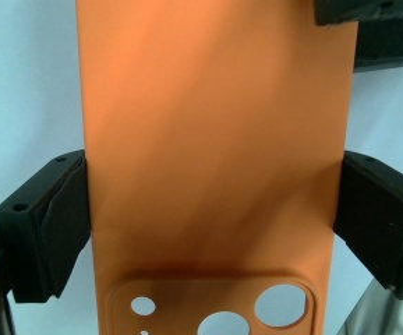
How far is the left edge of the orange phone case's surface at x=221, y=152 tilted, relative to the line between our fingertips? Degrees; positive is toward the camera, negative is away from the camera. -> 1
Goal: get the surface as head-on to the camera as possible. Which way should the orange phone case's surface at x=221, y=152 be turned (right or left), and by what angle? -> turn it 7° left
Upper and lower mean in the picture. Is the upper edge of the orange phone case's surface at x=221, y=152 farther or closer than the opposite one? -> closer
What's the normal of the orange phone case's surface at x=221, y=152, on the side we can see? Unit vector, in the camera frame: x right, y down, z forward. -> (0.05, 0.21, -0.98)
